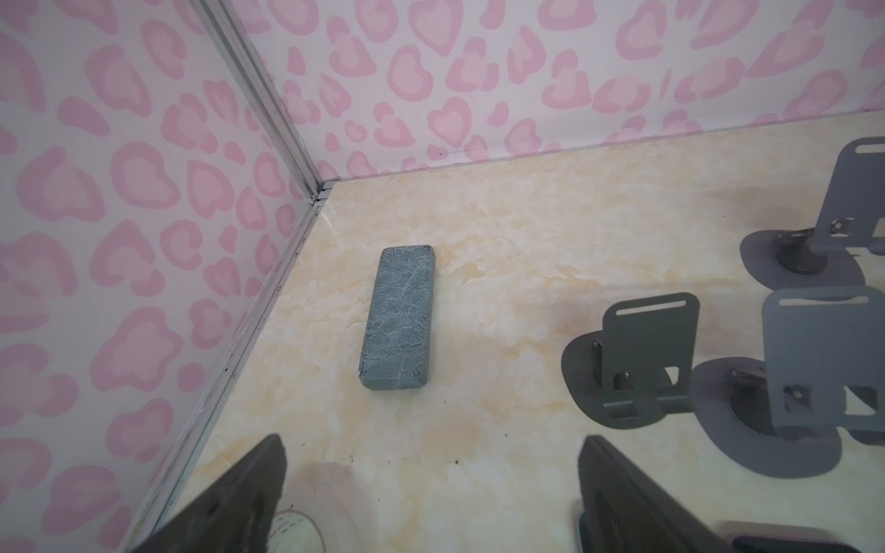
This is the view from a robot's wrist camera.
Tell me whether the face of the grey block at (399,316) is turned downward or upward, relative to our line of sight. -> Upward.
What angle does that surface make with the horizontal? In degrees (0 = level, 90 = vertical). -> 5 degrees.
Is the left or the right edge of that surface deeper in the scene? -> The left edge.
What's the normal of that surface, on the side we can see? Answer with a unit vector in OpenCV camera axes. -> [-0.10, -0.62, -0.78]
